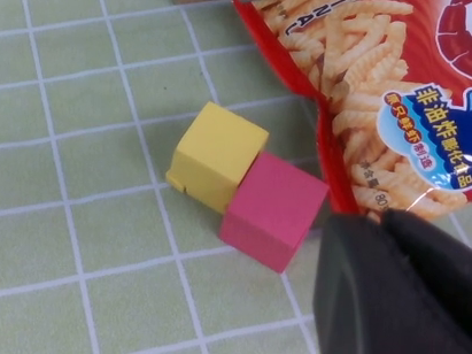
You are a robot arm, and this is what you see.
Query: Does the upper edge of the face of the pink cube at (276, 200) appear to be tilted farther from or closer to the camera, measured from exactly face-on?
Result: Farther
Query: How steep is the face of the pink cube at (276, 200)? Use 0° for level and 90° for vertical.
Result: 3°
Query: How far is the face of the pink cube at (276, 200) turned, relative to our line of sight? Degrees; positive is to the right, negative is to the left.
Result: 12
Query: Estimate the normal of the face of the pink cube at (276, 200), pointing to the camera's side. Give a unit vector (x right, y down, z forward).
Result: (0.14, -0.46, -0.88)
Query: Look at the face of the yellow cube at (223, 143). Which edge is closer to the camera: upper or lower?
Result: Lower
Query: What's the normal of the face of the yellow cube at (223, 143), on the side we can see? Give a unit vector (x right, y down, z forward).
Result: (0.15, -0.46, -0.88)
